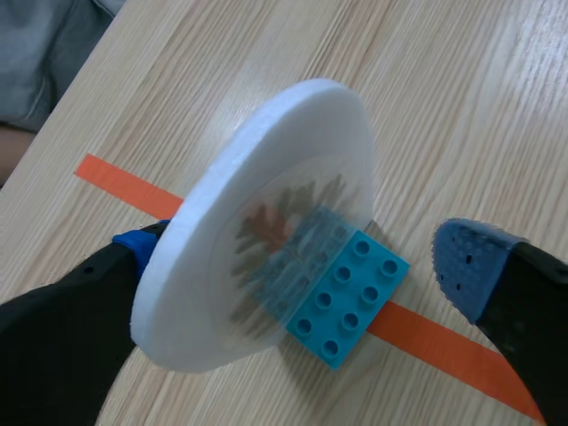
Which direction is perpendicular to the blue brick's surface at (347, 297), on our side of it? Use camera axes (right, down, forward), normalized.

(-0.15, -0.21, -0.97)

